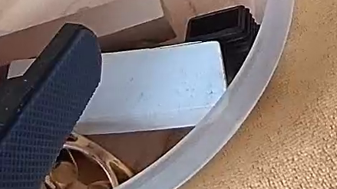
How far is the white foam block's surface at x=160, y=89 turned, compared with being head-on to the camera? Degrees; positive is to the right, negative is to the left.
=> -12
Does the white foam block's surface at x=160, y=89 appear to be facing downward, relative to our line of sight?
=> no
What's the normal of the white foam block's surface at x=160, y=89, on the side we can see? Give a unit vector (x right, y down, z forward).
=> (-0.18, -0.45, -0.88)
